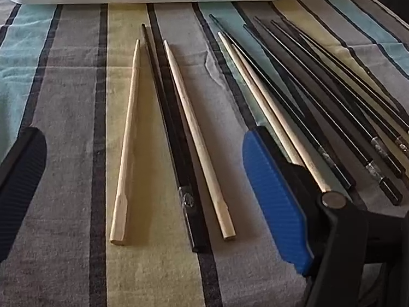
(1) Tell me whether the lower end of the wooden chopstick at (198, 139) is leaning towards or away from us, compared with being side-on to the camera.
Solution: Towards us
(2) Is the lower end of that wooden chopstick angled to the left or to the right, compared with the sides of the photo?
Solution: To the right
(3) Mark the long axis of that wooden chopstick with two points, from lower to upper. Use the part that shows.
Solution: (230, 238) and (164, 40)
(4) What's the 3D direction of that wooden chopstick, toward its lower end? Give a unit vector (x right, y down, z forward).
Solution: [0.25, 0.75, -0.61]
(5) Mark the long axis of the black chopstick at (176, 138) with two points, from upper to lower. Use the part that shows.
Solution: (149, 22) and (201, 252)
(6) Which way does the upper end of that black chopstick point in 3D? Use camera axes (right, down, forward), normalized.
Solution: [-0.23, -0.75, 0.62]
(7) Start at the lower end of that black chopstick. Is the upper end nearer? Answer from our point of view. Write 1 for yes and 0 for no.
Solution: 0
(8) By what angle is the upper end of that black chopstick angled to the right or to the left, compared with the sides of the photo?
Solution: To the left by 13°
